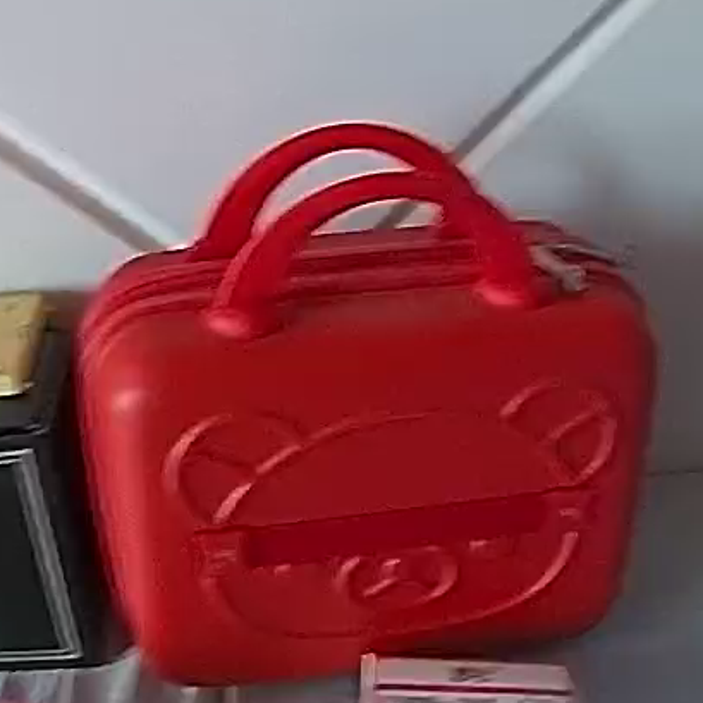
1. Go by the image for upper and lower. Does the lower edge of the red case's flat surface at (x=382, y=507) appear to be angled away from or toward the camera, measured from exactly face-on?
away
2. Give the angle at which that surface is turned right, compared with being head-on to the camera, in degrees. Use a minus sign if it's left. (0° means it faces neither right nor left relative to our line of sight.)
15
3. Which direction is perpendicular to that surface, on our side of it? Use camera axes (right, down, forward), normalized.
[0.20, 0.46, -0.87]
